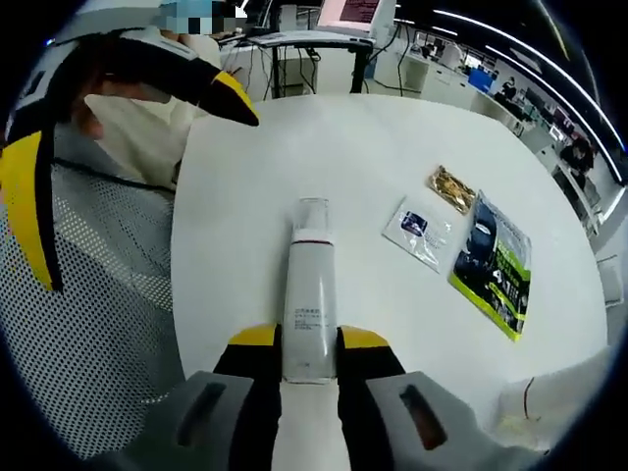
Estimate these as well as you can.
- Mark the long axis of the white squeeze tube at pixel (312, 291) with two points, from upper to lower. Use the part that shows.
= (316, 198) and (307, 383)
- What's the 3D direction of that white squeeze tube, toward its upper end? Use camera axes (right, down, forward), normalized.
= x=0.04, y=-0.78, z=0.62
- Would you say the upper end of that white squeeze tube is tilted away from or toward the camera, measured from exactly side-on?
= Away
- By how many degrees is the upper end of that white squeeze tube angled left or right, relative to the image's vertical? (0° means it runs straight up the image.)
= Right by 3°
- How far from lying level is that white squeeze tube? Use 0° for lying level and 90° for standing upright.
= 5°
